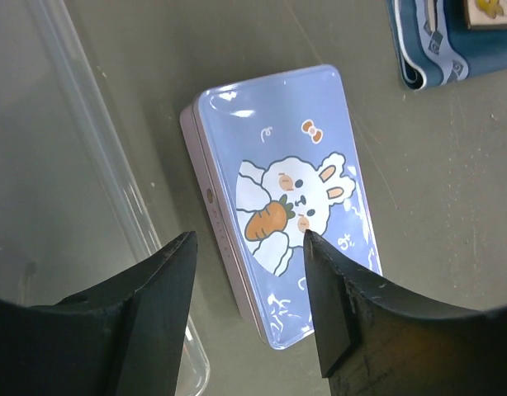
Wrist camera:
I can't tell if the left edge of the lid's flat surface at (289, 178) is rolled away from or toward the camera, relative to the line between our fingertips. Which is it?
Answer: Toward the camera
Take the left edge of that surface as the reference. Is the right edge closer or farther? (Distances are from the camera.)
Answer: Farther
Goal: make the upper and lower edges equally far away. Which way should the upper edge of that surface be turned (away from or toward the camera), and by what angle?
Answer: 0 deg
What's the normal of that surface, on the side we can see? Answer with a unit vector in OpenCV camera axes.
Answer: (0.42, 0.05, -0.90)
